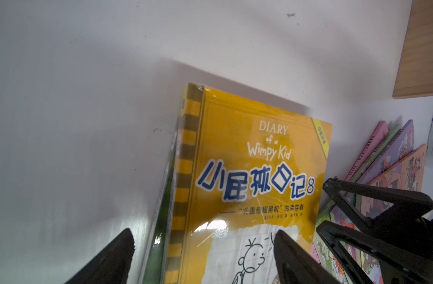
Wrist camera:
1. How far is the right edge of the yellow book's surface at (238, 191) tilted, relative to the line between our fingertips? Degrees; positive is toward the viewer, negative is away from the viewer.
-24
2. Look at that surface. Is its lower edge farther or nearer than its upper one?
farther
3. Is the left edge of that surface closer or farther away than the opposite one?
closer
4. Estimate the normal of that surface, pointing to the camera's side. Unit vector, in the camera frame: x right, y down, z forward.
x=0.47, y=0.07, z=-0.88
